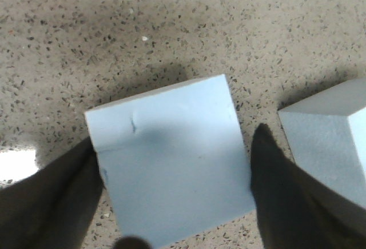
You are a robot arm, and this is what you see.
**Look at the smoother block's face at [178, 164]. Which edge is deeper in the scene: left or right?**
Right.

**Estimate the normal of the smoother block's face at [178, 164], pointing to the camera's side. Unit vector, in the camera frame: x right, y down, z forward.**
x=0.22, y=0.07, z=-0.97

